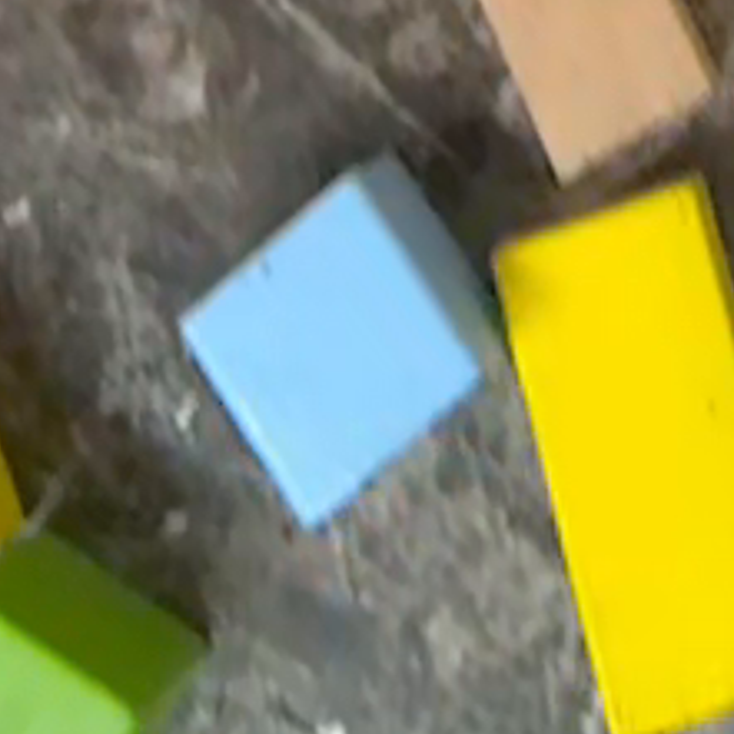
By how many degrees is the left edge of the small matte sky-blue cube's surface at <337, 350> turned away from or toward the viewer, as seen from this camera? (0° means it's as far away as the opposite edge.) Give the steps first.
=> Normal (right, down, forward): [-0.20, 0.17, -0.97]
Result: 12° away
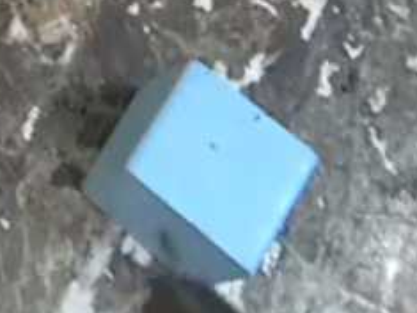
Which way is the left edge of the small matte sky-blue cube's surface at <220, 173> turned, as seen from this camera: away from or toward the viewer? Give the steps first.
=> Normal (right, down, forward): [0.39, -0.20, -0.90]
Result: toward
